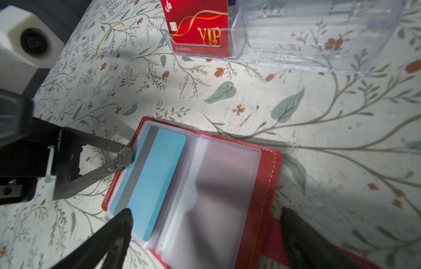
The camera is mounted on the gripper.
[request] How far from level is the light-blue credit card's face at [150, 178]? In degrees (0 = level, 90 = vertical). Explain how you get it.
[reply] Normal (right, down, forward): (-0.38, -0.32, -0.87)
Up: (-0.40, -0.31, -0.86)
Result: 1°.
